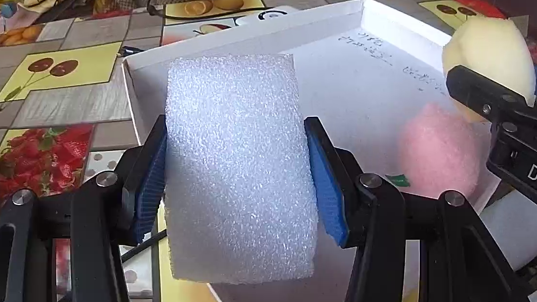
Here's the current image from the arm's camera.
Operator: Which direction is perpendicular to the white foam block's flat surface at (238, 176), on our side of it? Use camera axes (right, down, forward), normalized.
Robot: x=0.09, y=-0.27, z=-0.96
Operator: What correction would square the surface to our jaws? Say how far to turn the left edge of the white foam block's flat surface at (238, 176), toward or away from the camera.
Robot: Turn it toward the camera by 1 degree
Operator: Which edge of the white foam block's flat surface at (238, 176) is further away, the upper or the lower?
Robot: Upper
